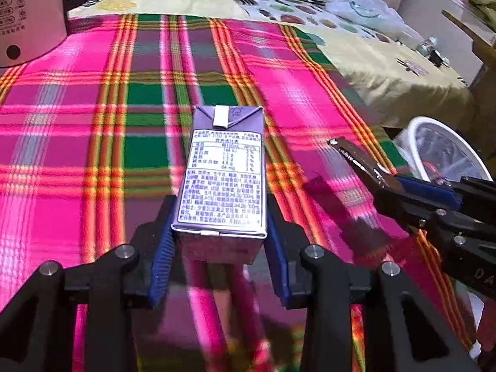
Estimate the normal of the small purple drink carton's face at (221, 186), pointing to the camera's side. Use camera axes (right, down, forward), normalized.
(0.10, -0.44, -0.89)
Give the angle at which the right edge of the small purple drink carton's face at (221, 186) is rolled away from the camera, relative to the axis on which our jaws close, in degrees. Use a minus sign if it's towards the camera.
0
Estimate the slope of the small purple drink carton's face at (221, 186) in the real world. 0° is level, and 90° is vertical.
11°
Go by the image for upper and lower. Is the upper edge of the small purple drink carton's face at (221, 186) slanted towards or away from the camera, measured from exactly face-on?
away
